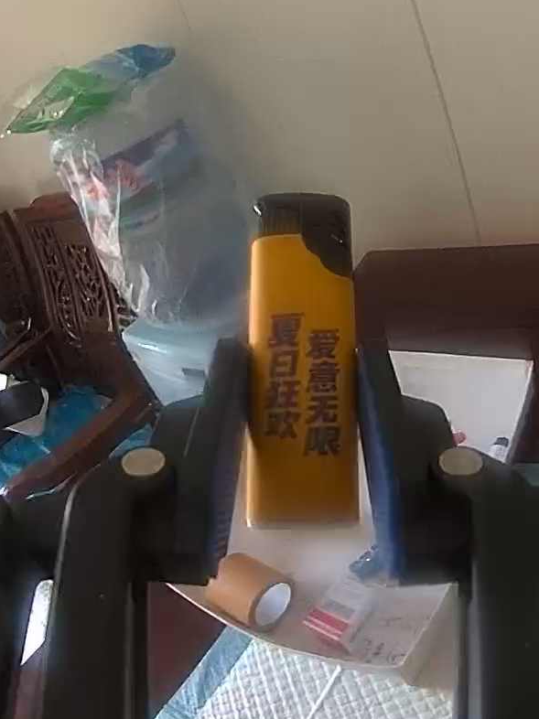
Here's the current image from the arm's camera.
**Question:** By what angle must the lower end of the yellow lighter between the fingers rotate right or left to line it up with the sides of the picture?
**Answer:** turn it 1° right

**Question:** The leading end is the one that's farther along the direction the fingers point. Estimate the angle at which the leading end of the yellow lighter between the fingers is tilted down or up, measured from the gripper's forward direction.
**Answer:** 43° up

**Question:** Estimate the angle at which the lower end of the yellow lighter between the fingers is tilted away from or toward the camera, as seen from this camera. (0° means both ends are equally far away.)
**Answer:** 18° toward the camera

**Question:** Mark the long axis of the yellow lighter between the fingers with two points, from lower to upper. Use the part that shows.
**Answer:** x=297, y=527 and x=304, y=193

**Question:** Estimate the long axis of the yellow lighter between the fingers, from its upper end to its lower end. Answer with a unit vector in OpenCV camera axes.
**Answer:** [-0.04, 0.96, -0.28]

